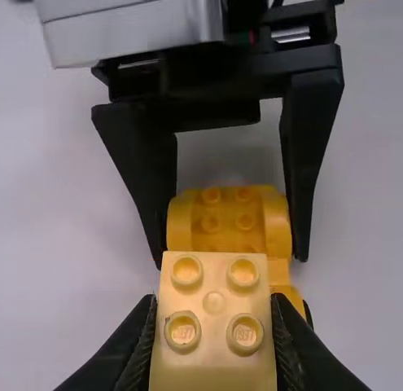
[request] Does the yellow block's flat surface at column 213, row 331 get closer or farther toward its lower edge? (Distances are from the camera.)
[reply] Closer.
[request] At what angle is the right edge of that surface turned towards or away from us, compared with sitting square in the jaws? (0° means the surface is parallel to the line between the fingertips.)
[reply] 4 deg towards.
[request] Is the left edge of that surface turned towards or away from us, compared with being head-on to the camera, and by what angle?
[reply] 3 deg away.
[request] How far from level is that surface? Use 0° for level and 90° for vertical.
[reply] 3 deg.
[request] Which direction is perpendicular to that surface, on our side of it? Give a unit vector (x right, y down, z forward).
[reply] x=-0.08, y=-0.57, z=-0.82
